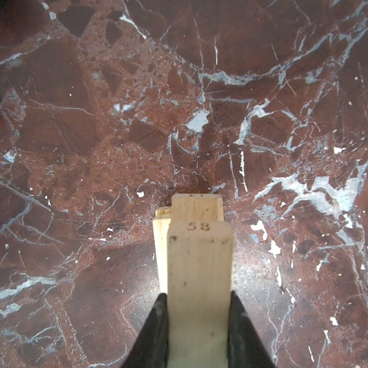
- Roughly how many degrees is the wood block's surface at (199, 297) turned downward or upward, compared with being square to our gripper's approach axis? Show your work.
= Normal (right, down, forward): (-0.07, 0.21, -0.98)
Fingers: (0.04, -0.45, 0.89)
Result: 15° up.
